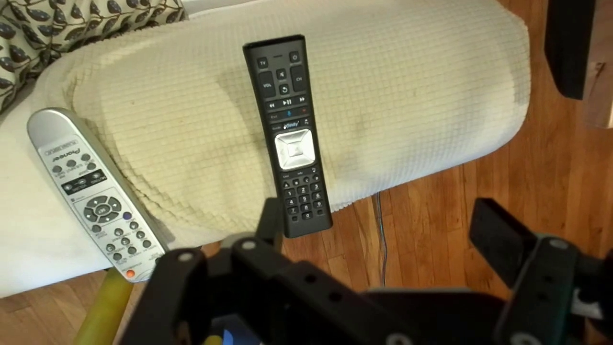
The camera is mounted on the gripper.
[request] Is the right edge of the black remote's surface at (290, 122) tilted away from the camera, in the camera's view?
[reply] Yes.
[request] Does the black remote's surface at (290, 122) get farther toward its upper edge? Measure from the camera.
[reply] No.
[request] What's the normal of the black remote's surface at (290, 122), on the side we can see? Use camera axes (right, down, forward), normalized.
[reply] [0.21, 0.34, -0.92]
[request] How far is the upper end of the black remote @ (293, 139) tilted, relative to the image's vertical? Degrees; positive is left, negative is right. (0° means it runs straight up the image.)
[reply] 11
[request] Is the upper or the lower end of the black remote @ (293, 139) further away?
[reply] Lower.
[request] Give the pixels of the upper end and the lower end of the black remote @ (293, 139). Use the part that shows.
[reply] (273, 38) and (312, 233)
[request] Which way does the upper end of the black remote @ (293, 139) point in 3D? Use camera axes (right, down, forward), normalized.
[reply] [-0.18, -0.91, -0.37]
